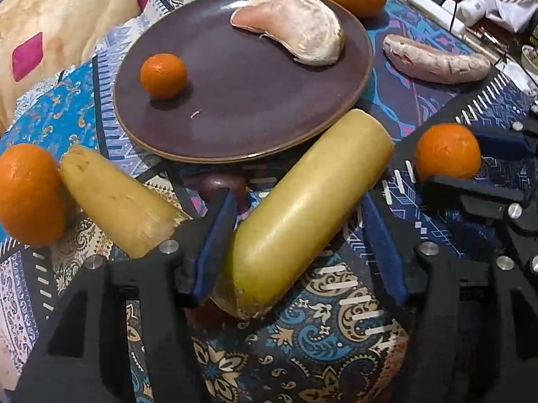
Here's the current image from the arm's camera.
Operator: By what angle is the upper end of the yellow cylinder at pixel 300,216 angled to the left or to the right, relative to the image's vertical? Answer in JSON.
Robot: {"direction": "right", "degrees": 37}
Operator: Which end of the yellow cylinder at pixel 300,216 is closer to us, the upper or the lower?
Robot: The lower end
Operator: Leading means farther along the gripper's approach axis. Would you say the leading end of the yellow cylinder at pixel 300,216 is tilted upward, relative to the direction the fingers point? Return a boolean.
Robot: True
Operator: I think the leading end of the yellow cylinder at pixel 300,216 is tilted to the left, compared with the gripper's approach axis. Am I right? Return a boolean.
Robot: False
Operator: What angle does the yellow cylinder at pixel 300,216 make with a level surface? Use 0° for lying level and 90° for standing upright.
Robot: 1 deg
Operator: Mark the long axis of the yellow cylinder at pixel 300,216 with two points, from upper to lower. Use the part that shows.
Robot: 372,117 and 224,310
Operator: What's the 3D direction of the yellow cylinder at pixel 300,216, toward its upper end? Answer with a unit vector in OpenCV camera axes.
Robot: x=0.62, y=-0.76, z=0.20
